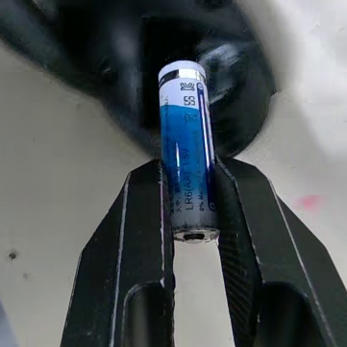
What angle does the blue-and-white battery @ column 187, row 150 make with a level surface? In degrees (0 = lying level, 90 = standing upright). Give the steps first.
Ends: upper column 179, row 60; lower column 196, row 241
Axis, lower to upper (right, down, forward): x=-0.05, y=-0.86, z=0.51
Up: x=-0.14, y=-0.04, z=-0.99
Result: 27 degrees

